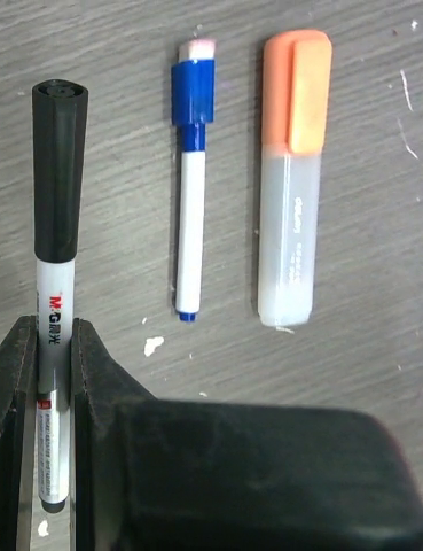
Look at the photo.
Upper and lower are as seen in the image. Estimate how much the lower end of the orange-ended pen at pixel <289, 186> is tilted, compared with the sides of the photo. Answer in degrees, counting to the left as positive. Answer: 3
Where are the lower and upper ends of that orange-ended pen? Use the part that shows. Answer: <282, 326> and <296, 30>
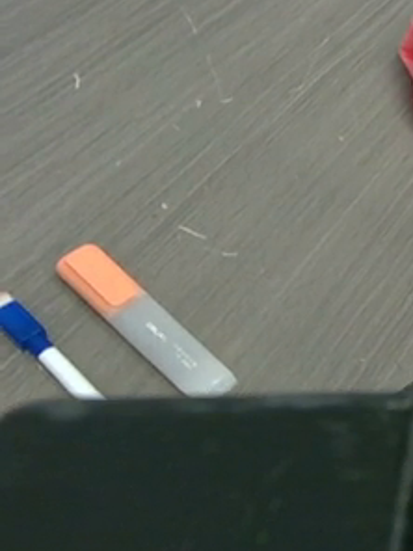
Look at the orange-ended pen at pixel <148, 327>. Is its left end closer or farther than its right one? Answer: farther
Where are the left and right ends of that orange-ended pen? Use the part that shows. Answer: <71, 251> and <220, 398>
